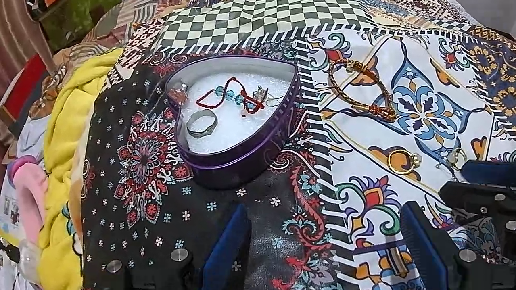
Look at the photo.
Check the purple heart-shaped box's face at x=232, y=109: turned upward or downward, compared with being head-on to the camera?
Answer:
Up.
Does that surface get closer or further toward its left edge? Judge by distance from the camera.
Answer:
Further.
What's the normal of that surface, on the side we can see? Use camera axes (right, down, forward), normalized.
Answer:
(-0.17, -0.60, -0.78)
